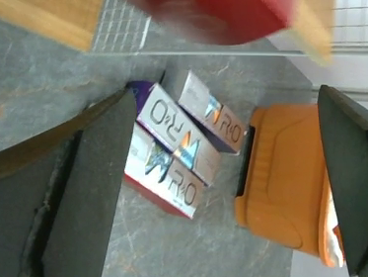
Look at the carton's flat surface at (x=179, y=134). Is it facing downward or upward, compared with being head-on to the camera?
down
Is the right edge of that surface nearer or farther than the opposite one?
farther
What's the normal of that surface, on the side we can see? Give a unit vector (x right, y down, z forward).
x=0.80, y=0.16, z=-0.58
